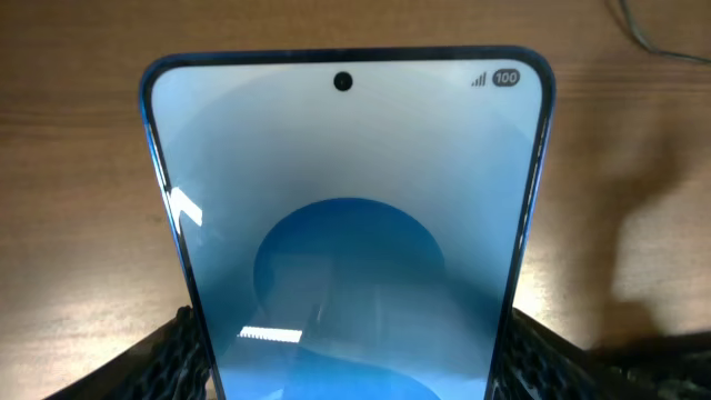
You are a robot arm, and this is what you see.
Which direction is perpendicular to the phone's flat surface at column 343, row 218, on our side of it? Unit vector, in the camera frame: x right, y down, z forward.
(-0.03, 0.40, -0.92)

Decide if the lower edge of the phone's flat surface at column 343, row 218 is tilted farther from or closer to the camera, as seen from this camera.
farther from the camera

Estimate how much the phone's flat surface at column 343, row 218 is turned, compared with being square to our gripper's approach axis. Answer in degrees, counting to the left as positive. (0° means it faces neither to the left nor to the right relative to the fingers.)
2

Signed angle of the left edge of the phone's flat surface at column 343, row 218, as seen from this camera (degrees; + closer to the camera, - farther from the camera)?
-4

